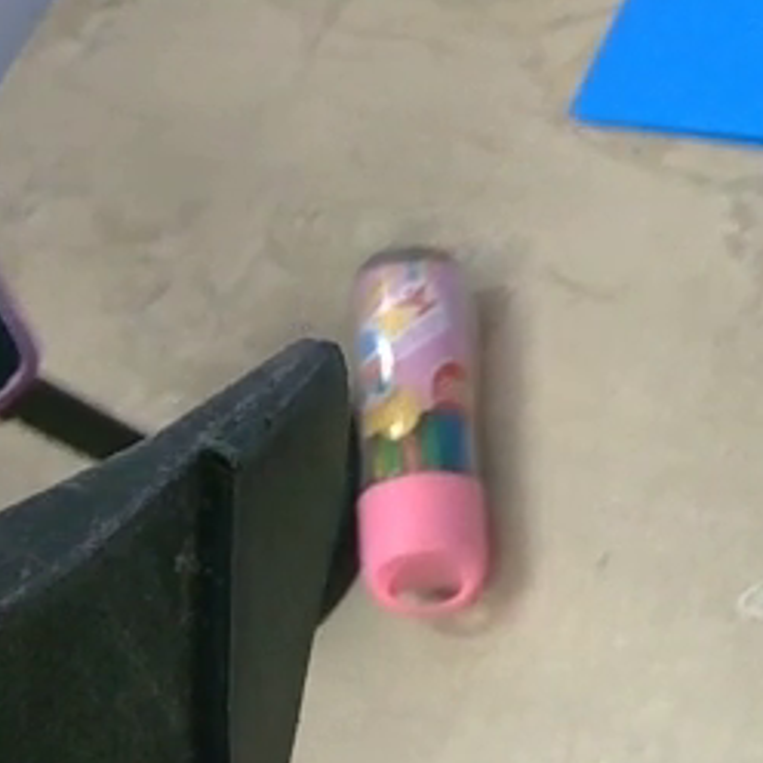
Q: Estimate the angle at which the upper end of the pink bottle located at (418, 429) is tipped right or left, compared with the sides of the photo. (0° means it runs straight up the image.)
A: 2° left.
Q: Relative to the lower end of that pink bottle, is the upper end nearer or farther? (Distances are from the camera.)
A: Farther.
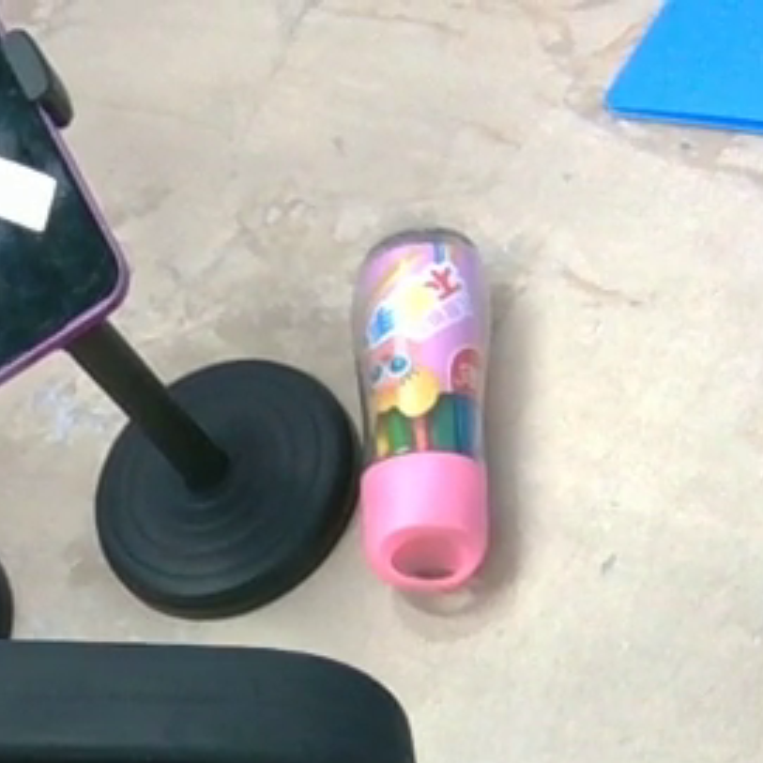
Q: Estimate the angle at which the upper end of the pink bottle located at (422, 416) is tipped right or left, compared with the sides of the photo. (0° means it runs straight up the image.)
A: 2° left.
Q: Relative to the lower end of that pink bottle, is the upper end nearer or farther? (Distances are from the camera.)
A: Farther.
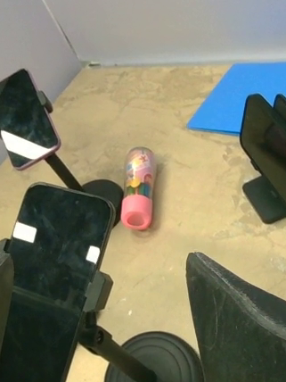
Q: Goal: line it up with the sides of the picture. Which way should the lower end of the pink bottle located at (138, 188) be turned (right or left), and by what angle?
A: Turn it 5° right.
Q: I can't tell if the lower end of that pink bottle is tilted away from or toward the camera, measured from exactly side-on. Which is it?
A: Toward.
